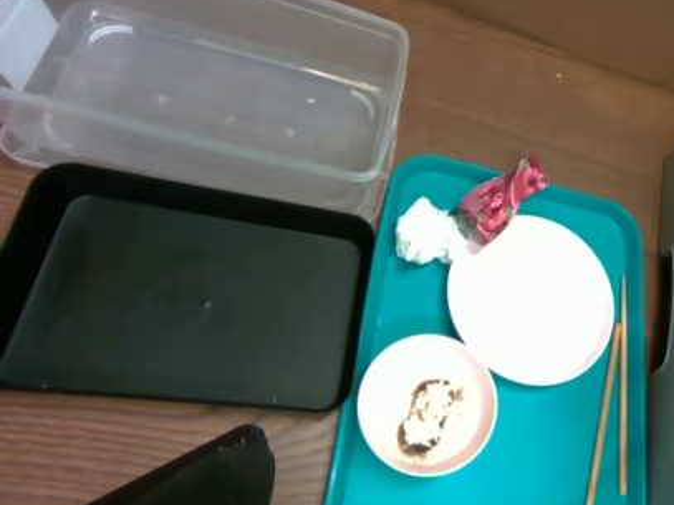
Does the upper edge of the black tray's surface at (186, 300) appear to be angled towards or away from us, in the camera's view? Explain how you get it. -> Normal (right, down, forward): [0.03, -0.38, -0.93]
Result: away from us
